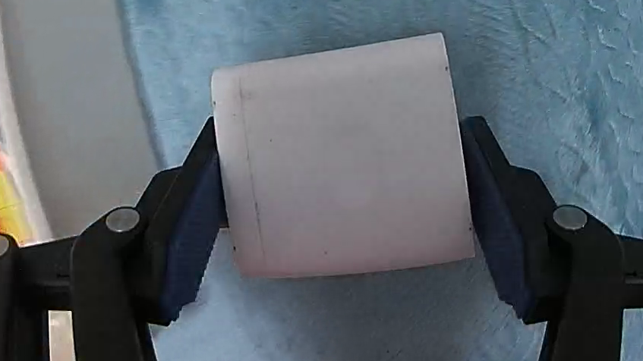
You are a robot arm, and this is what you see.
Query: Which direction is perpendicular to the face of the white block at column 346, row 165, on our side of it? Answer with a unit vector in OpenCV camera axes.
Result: [-0.17, -0.09, -0.98]
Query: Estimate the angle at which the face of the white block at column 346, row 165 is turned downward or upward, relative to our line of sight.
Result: 7 degrees upward.
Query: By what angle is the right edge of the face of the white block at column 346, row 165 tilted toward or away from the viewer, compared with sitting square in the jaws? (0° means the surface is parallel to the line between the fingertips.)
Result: 7 degrees toward the viewer.
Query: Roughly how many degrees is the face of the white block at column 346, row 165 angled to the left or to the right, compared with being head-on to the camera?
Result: 7 degrees to the left.
